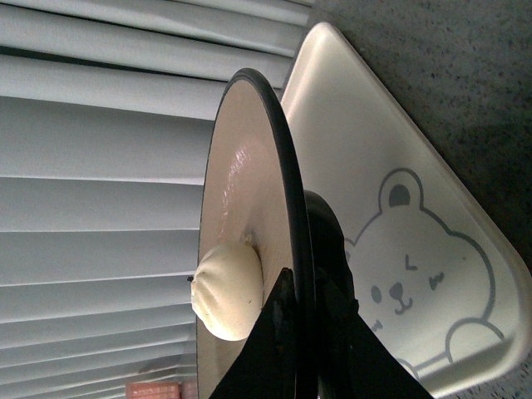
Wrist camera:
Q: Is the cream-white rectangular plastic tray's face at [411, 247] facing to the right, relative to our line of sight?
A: No
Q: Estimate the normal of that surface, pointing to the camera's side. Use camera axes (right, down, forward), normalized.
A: (-0.94, -0.03, -0.34)
